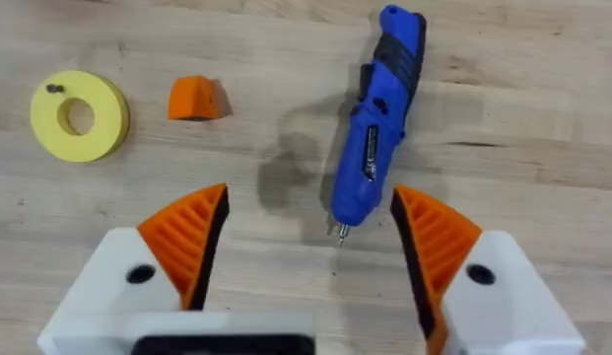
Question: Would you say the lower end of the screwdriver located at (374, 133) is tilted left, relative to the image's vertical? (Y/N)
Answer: Y

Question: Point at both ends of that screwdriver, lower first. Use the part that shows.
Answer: (340, 247) and (411, 8)

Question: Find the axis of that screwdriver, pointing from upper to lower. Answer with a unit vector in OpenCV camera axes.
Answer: x=-0.27, y=0.96, z=0.08

